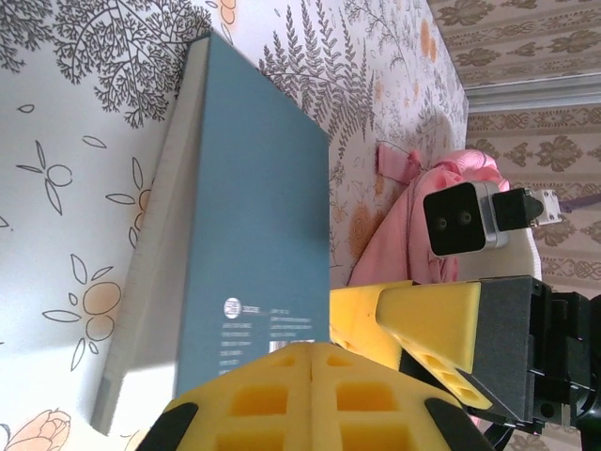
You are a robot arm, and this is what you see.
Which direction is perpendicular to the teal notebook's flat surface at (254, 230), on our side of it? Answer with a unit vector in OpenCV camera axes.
x=0.83, y=-0.11, z=-0.54
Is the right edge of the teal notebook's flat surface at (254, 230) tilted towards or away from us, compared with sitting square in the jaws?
away
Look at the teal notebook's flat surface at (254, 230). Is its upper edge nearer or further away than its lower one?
further away
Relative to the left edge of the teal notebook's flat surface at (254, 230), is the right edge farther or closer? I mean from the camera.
farther
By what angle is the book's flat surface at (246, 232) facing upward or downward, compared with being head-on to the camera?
up by 9 degrees
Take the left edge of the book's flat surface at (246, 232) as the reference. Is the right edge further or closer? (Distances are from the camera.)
further
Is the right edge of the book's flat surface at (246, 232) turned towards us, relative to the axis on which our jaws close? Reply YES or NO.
NO
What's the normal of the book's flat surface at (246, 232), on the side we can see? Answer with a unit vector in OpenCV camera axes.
x=0.83, y=-0.11, z=-0.54
